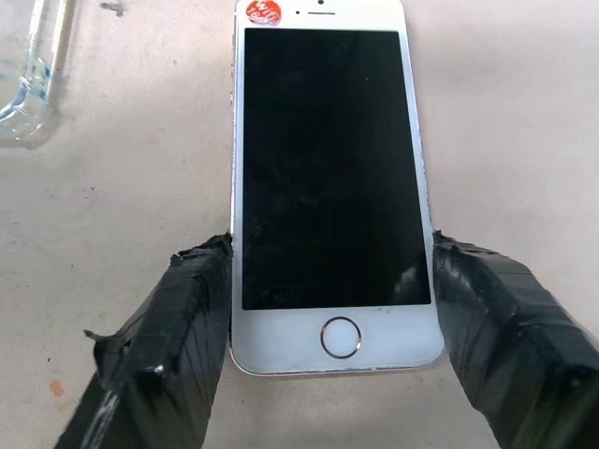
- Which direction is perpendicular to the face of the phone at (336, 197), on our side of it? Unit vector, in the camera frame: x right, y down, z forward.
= x=0.06, y=-0.25, z=-0.97
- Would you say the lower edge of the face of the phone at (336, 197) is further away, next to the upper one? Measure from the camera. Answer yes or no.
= No
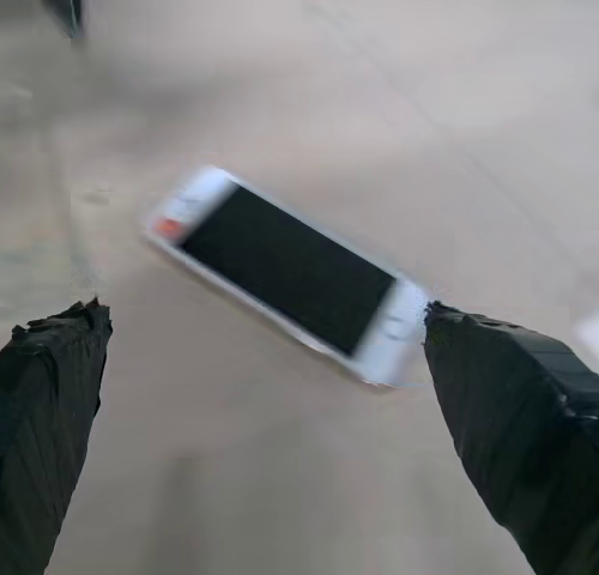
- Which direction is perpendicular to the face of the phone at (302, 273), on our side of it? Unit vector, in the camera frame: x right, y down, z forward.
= x=0.18, y=-0.53, z=-0.83
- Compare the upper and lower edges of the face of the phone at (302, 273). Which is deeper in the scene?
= The upper edge
